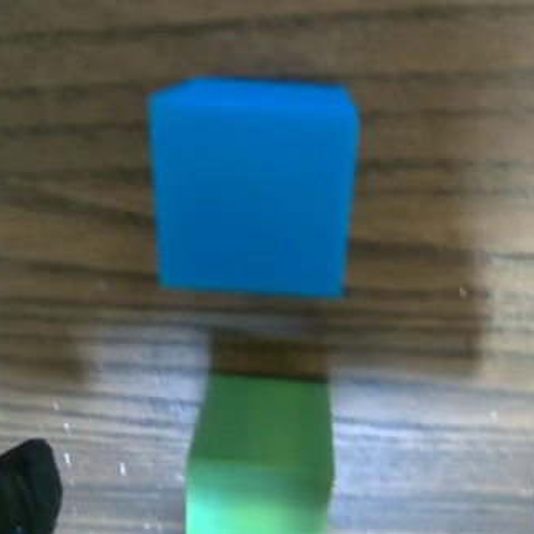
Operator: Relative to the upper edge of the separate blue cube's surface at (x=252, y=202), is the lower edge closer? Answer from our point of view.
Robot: nope
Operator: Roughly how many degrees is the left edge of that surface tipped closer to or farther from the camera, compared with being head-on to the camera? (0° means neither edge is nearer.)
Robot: 6 deg farther
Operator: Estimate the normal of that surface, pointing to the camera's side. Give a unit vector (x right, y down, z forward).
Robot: x=-0.07, y=0.36, z=-0.93
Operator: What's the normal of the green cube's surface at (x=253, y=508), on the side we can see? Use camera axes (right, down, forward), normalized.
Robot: x=-0.06, y=0.38, z=-0.92
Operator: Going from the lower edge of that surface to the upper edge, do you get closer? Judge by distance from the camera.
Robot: yep
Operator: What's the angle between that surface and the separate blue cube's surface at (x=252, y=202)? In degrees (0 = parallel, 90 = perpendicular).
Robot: 2 deg
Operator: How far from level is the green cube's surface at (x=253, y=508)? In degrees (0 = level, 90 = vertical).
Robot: 0 deg
